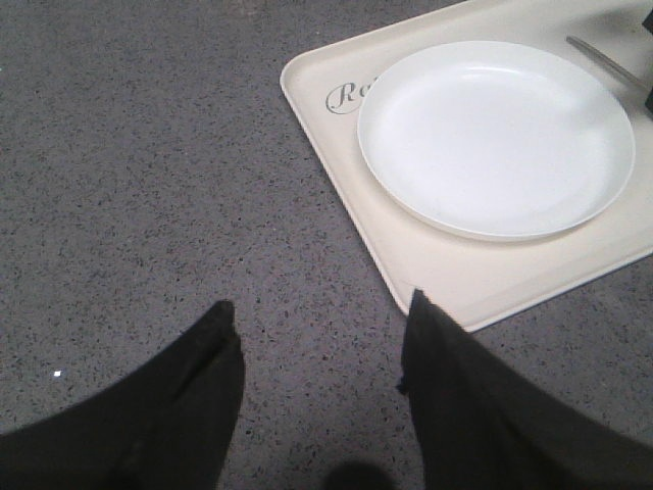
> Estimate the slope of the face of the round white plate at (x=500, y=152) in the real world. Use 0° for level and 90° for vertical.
1°
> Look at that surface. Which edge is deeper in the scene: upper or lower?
the upper edge
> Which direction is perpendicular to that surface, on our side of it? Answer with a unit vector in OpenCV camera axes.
x=-0.07, y=-0.51, z=-0.86
